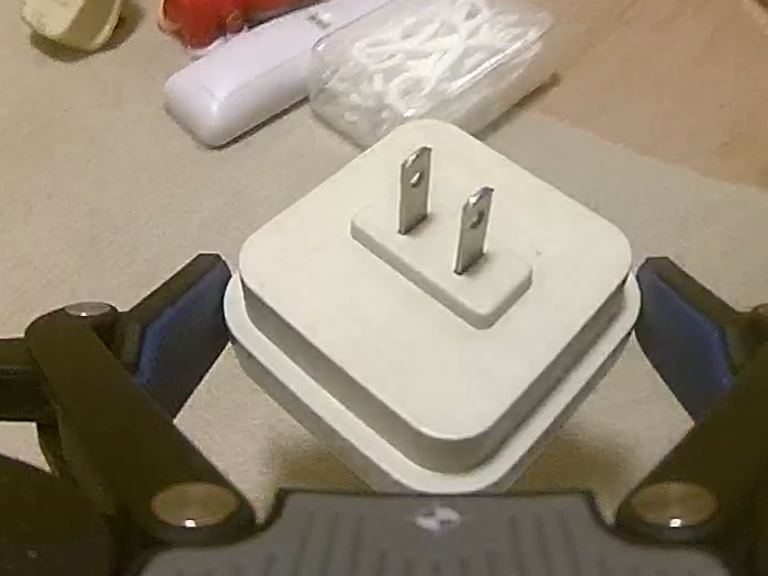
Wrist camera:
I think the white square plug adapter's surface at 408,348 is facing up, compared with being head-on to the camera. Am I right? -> yes
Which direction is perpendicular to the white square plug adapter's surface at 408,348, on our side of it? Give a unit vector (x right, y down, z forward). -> (-0.01, -0.52, -0.85)
